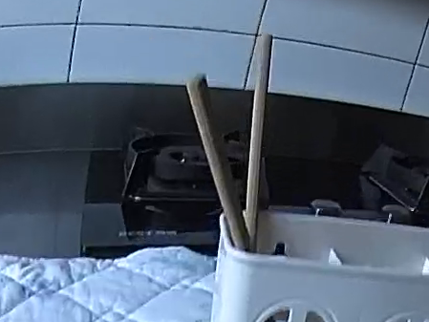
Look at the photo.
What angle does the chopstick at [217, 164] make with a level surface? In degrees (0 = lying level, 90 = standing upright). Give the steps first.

Ends: lower [244, 252]; upper [192, 76]
Axis, upper to lower (right, down, forward): x=0.26, y=0.83, z=0.49
Up: x=0.12, y=-0.96, z=-0.25
Result: 63 degrees

